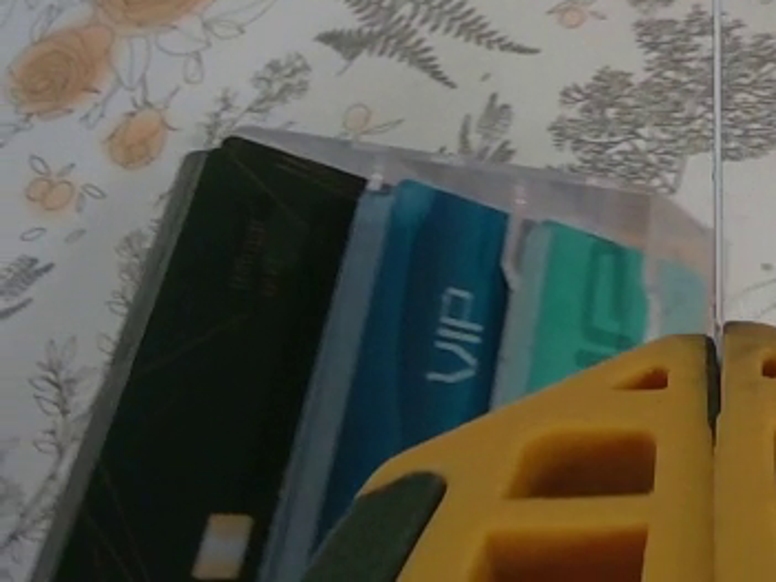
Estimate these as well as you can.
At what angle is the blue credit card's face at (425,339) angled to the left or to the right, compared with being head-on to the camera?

To the right by 28°.

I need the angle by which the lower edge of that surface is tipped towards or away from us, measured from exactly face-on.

0°.

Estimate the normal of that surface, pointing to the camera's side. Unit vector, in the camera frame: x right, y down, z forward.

x=0.43, y=-0.04, z=-0.90

